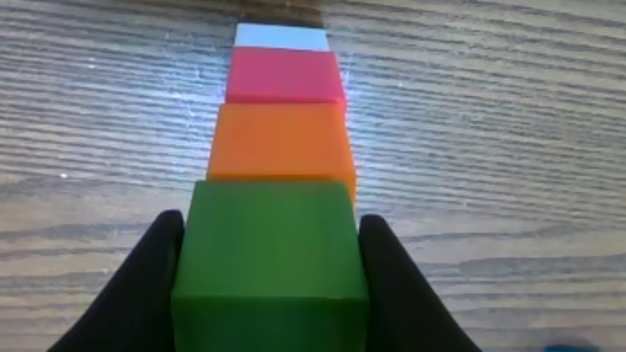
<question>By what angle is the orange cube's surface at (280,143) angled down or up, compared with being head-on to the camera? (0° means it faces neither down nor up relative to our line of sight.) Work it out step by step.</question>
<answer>Normal (right, down, forward): (0.04, -0.78, -0.63)
Result: 54 deg up</answer>
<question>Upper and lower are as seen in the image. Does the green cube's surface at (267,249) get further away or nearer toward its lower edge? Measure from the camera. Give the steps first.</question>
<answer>Normal (right, down, forward): (0.04, -0.76, -0.65)
Result: nearer</answer>
